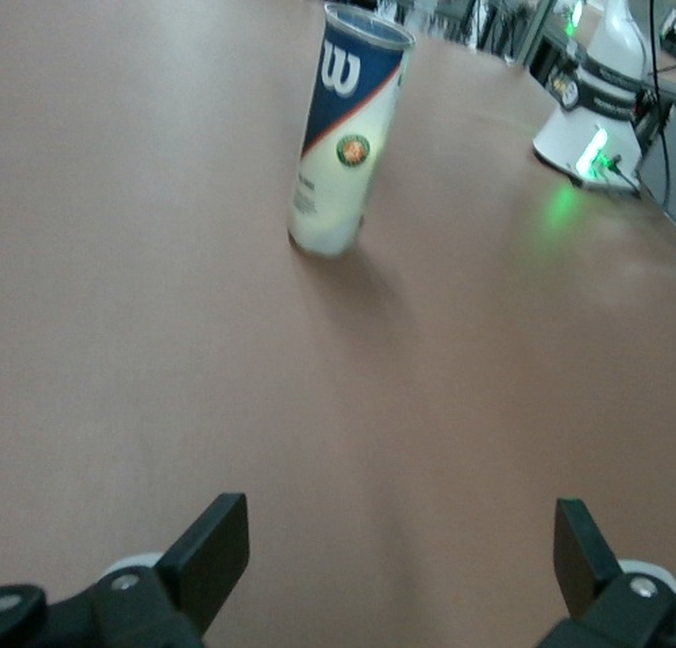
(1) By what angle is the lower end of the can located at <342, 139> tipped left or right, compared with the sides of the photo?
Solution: 12° left
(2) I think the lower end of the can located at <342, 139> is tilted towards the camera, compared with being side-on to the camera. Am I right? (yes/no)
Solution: no
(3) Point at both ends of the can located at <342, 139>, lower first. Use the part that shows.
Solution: <318, 254> and <369, 9>
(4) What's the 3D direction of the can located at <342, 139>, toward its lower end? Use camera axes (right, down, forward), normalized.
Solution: x=-0.19, y=0.72, z=0.67
